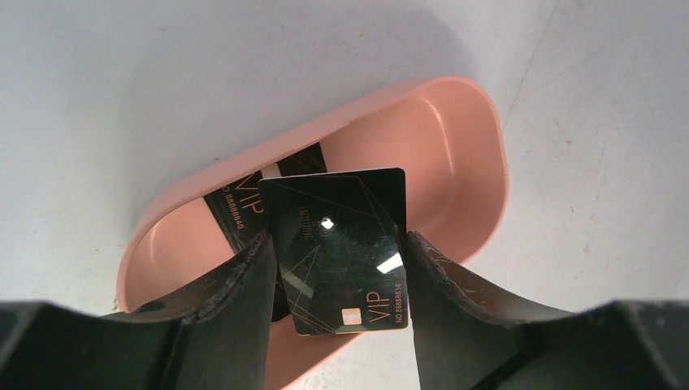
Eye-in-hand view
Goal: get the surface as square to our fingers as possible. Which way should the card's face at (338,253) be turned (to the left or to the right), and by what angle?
Turn it right by 1°
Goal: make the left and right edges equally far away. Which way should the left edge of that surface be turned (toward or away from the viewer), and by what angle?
Turn it toward the viewer by 3°
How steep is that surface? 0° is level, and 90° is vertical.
29°
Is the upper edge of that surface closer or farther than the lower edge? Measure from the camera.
Closer
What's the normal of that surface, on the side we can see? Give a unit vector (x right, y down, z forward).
x=-0.02, y=0.45, z=-0.89
